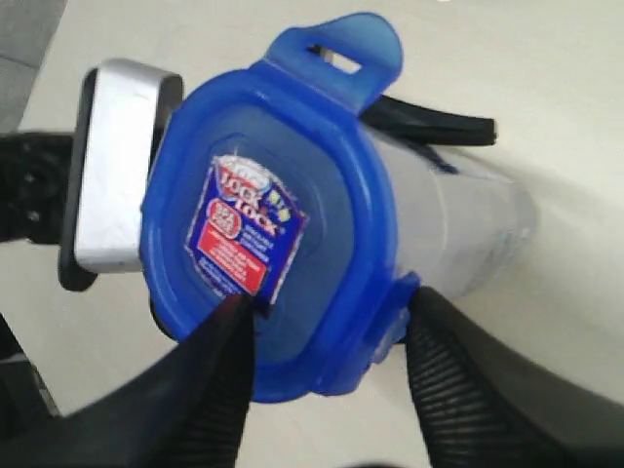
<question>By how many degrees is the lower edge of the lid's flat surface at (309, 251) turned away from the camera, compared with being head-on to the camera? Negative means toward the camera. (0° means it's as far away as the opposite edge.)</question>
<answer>5</answer>
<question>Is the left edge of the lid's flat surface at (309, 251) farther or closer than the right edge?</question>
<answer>farther</answer>
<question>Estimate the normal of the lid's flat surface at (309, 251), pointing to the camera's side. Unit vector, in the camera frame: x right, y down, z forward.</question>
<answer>(-0.49, 0.05, -0.87)</answer>
